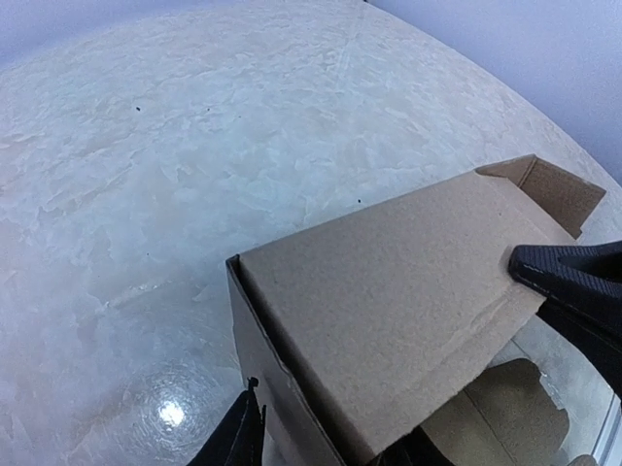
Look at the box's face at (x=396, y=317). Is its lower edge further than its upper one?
No

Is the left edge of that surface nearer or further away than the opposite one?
Nearer

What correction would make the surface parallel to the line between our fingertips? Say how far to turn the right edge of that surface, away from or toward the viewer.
Turn it toward the viewer by 7 deg

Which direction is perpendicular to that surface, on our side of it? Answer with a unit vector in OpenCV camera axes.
[0.11, -0.69, -0.71]

